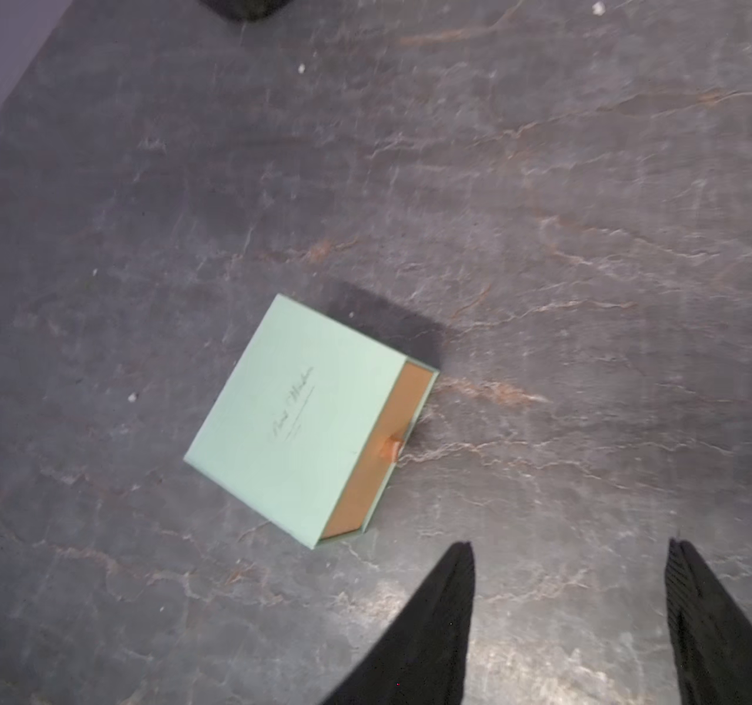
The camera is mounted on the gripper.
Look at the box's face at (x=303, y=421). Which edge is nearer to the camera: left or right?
The right edge.

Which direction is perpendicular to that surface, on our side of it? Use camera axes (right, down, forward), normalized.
[-0.57, -0.24, -0.79]

